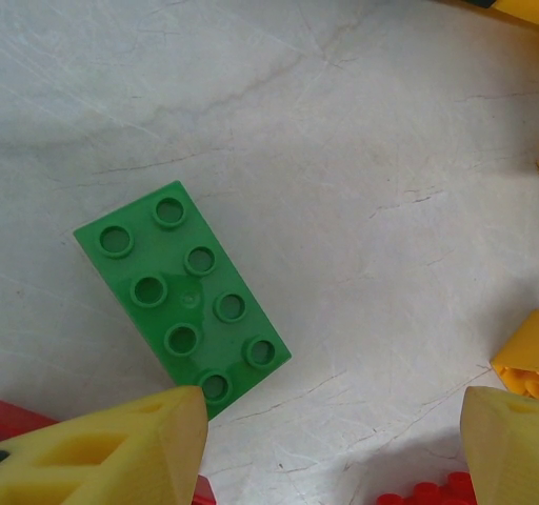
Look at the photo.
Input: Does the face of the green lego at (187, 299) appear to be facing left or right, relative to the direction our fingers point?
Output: right
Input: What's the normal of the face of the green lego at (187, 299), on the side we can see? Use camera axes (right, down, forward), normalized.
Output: x=0.27, y=-0.13, z=-0.95
